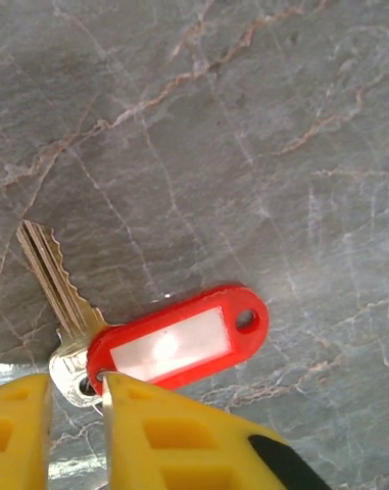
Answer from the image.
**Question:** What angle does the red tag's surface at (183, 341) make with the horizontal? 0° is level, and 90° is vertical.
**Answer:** 3°

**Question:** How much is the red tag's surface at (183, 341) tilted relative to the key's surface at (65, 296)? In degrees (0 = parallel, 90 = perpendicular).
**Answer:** 2°

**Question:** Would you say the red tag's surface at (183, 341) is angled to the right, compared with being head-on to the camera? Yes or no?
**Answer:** yes

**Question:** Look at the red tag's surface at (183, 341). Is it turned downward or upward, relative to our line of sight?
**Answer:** downward

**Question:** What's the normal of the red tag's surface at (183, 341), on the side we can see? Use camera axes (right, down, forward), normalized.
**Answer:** [0.36, 0.25, -0.90]

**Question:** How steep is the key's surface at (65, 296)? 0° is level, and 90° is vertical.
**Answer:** 3°

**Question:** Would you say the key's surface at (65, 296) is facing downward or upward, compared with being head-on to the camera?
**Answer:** downward

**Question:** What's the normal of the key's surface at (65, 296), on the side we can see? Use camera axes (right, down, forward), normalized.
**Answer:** [0.39, 0.27, -0.88]

